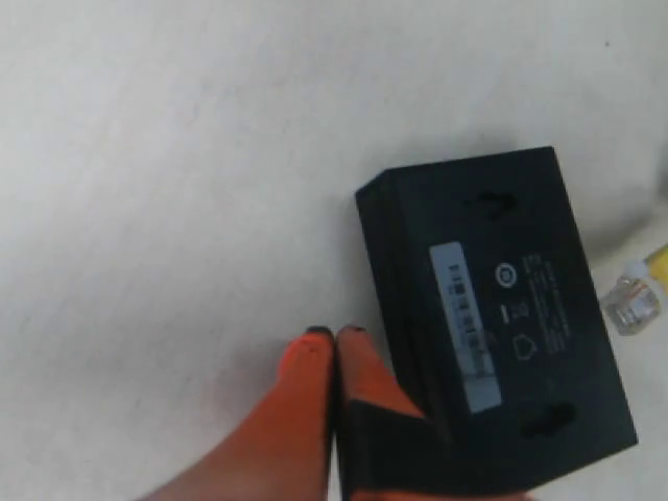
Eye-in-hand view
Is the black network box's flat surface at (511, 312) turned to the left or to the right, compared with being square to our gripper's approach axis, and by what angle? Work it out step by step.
Normal (right, down, forward): [0.32, -0.18, -0.93]
Fingers: [0.00, -0.39, 0.92]
Result: to the right by 22°

